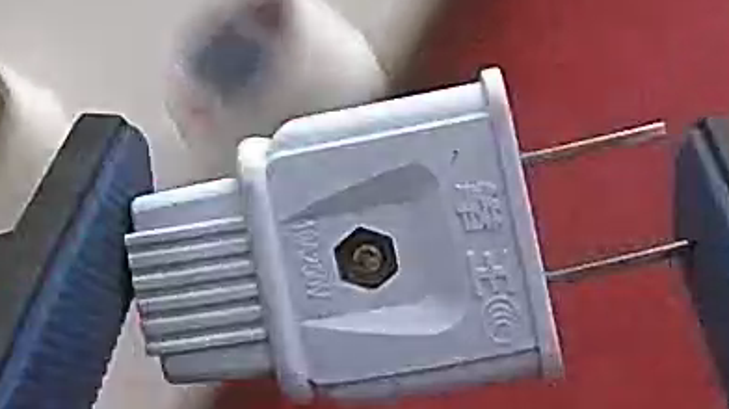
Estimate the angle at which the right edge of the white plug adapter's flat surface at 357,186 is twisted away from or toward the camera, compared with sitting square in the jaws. 5 degrees toward the camera
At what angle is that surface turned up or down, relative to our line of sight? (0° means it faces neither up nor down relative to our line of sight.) 2 degrees down
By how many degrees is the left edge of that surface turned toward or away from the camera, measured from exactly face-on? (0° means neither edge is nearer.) 8 degrees away from the camera
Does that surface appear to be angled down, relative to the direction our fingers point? no
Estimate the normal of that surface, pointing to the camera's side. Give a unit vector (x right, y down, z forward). [-0.13, 0.05, -0.99]
